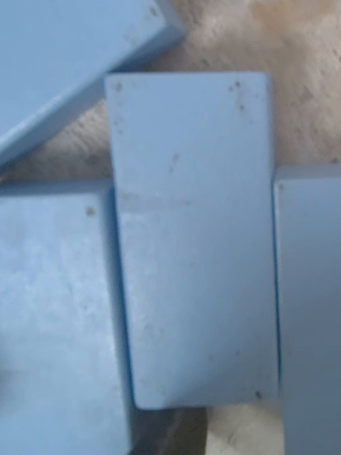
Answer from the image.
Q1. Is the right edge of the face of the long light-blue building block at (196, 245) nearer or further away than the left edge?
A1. nearer

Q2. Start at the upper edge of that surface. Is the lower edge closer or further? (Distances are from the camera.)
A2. further

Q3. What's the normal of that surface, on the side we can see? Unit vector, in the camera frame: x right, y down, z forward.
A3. (-0.30, 0.30, -0.90)

